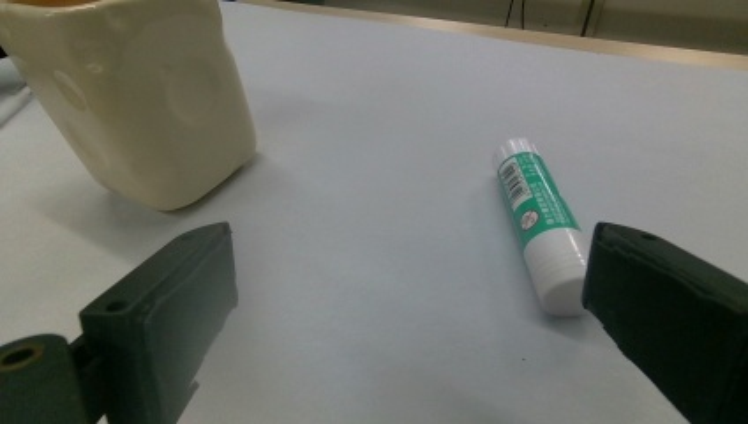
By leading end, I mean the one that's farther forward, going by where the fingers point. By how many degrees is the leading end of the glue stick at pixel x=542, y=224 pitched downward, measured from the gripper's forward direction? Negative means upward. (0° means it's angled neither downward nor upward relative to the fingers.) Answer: -27
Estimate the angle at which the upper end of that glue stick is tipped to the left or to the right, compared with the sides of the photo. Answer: 19° left
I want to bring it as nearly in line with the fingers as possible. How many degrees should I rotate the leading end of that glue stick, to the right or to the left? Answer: turn it 4° left
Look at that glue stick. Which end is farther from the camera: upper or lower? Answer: upper
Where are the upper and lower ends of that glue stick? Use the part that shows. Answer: x=512, y=138 and x=574, y=315
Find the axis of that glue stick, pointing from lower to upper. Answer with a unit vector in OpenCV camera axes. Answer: x=0.06, y=-0.70, z=0.71
